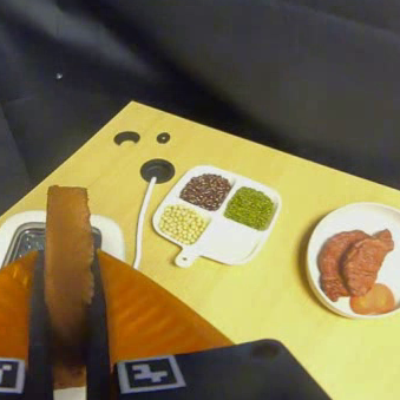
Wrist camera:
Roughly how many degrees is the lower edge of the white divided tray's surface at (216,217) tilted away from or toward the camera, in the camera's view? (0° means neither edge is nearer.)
33 deg toward
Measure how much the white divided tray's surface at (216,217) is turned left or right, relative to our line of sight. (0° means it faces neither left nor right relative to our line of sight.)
8 deg right
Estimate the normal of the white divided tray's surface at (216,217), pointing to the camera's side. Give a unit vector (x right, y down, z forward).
[0.09, -0.58, -0.81]
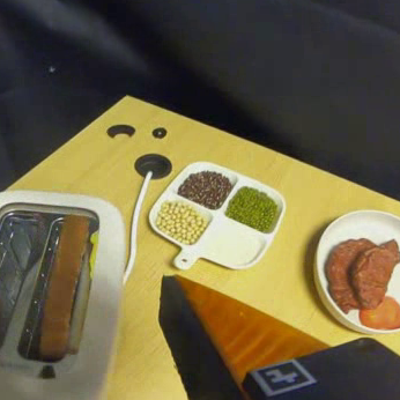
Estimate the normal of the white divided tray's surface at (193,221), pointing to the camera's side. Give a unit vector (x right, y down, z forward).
[0.17, -0.63, -0.76]
